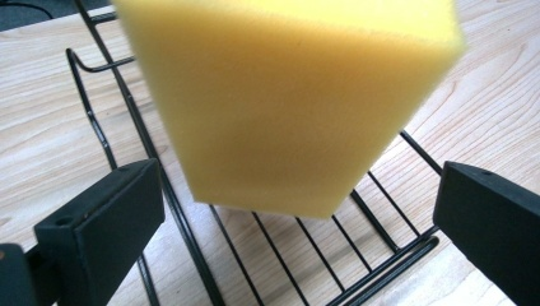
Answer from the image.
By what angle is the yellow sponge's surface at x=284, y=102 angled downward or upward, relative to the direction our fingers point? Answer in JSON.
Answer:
{"direction": "down", "degrees": 41}
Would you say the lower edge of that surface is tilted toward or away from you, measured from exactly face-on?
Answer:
Away
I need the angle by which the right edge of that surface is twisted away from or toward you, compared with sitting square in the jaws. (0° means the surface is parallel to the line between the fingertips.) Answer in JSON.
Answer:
{"direction": "toward", "degrees": 7}
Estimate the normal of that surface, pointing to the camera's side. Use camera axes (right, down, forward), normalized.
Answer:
(-0.12, 0.84, -0.52)
